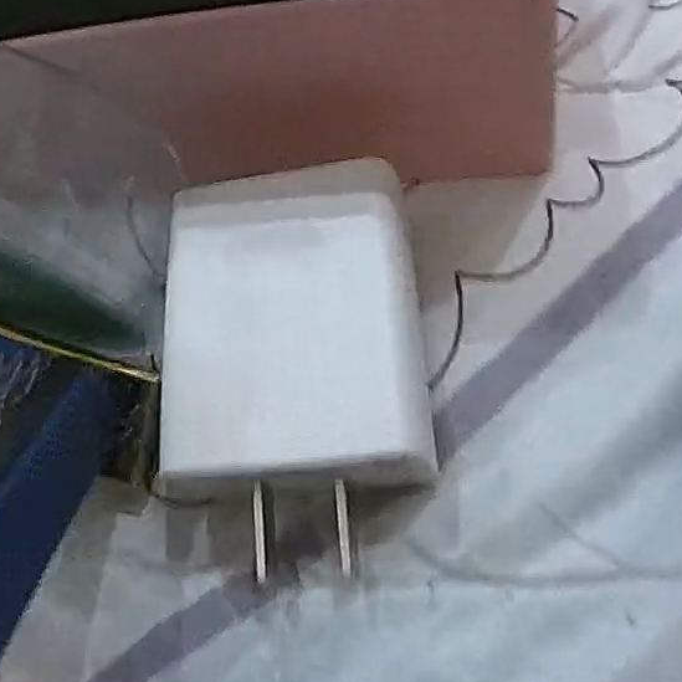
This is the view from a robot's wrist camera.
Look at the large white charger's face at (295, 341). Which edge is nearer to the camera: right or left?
The right edge.
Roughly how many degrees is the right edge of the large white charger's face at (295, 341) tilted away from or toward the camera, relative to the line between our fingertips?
Toward the camera by 9 degrees.
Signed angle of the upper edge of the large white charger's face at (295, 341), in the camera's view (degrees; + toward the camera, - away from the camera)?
-21
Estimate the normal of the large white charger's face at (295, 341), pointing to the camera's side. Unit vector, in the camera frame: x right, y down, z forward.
[-0.22, -0.34, -0.92]
